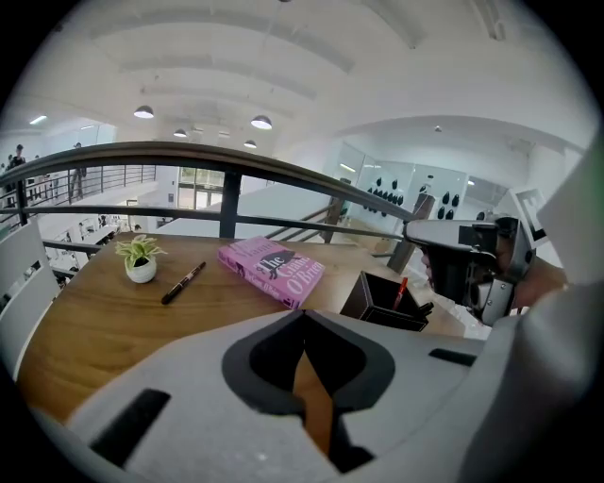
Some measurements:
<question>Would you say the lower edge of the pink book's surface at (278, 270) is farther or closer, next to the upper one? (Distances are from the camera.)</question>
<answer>Closer.</answer>
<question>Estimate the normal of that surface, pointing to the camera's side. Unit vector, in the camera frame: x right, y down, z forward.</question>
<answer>x=0.24, y=-0.89, z=-0.38</answer>
